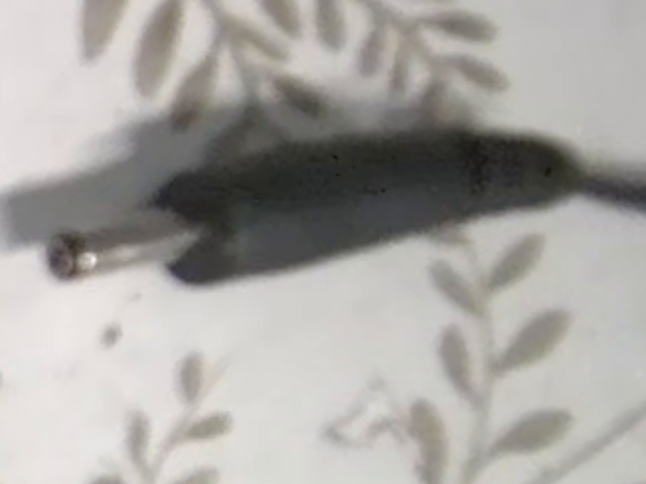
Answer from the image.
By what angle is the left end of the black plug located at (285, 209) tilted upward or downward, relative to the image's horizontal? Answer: Down by 11°.
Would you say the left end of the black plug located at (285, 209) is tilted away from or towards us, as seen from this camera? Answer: Towards.
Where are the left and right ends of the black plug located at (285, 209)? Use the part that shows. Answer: (46, 255) and (577, 153)
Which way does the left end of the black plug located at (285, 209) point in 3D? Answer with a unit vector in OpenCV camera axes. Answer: (-0.79, 0.13, -0.60)
